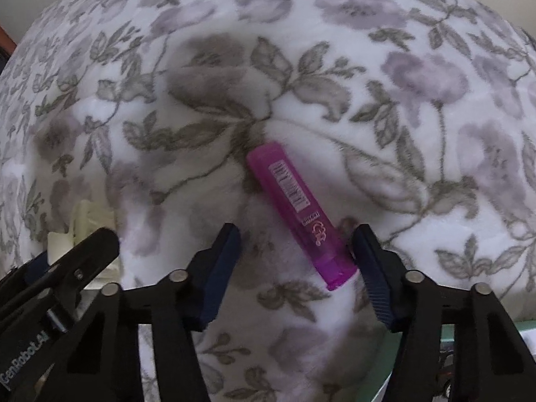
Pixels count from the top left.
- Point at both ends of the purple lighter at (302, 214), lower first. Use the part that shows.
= (344, 283) and (261, 144)
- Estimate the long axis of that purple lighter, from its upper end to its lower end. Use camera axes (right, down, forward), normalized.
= (0.47, 0.85, -0.23)
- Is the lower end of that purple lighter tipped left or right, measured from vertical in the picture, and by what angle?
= 31 degrees right.
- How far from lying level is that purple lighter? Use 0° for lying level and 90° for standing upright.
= 3 degrees.
